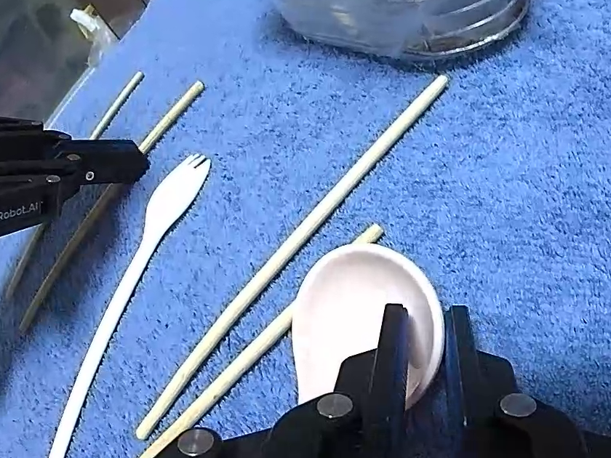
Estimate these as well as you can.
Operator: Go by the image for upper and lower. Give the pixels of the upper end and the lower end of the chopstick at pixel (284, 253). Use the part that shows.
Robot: (446, 77) and (135, 436)
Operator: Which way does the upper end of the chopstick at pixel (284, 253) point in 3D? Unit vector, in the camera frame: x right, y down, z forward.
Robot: [0.67, -0.74, 0.04]
